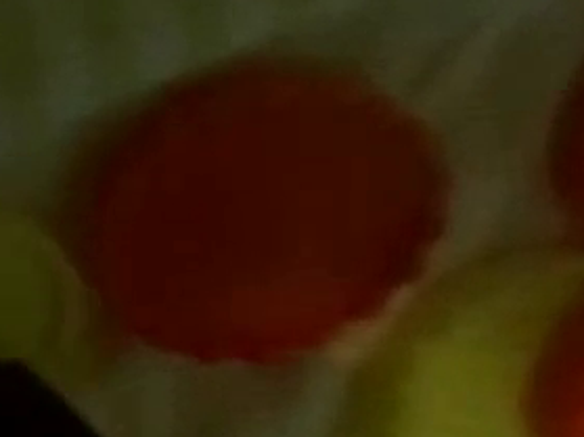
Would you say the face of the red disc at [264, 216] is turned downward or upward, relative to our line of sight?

downward

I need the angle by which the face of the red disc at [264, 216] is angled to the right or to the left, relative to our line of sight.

26° to the right

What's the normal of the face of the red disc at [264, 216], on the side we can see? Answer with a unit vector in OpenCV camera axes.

(0.43, 0.32, -0.84)

